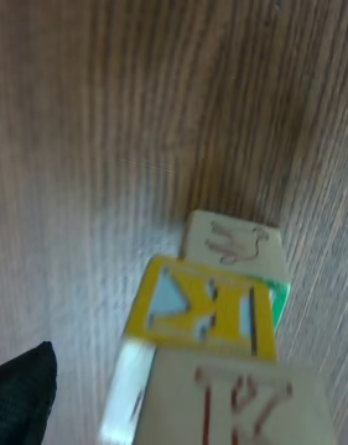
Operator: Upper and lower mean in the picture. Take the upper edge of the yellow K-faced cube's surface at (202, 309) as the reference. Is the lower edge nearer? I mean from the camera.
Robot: Yes.
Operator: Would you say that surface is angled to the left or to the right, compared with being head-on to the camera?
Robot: Right.
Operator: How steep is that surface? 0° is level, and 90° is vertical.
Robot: 89 degrees.
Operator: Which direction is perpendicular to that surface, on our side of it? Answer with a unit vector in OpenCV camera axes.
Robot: x=0.16, y=-0.85, z=-0.49
